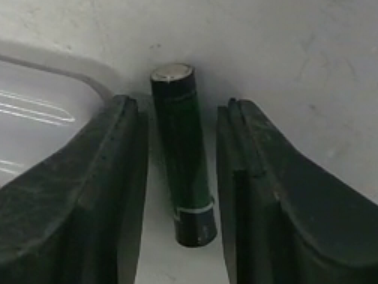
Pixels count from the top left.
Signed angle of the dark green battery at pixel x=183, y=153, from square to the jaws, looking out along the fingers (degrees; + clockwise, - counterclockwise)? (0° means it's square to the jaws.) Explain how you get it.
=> Ends: upper x=170, y=64; lower x=197, y=247
Axis, lower to upper (right, down, forward): x=-0.12, y=-0.86, z=-0.50
Fingers: x=0.00, y=-0.86, z=0.50
Result: -8
